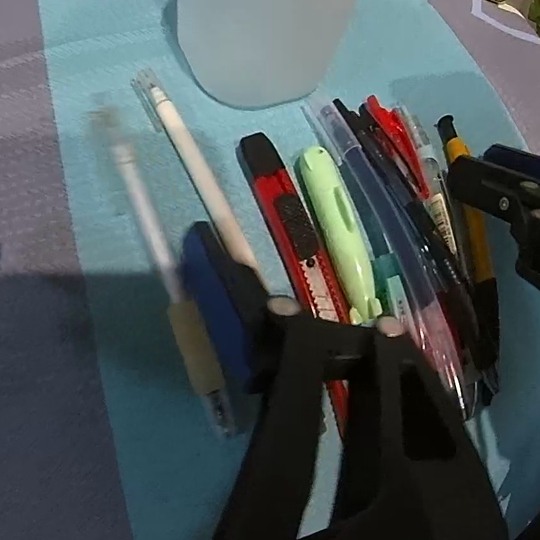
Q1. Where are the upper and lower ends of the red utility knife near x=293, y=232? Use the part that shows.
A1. x=246, y=136 and x=332, y=331

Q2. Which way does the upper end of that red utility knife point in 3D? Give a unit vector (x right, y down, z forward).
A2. (-0.40, -0.91, 0.08)

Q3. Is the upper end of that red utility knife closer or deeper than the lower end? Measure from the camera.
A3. deeper

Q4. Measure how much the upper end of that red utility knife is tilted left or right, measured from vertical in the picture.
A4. 24° left

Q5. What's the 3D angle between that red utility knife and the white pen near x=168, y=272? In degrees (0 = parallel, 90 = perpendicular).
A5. 3°

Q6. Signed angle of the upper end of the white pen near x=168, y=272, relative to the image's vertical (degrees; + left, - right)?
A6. 20

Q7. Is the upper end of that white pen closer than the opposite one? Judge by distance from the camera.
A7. nope

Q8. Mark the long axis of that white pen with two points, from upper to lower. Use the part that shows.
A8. x=104, y=107 and x=226, y=436

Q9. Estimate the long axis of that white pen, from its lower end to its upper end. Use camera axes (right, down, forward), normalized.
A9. (-0.43, -0.89, 0.12)

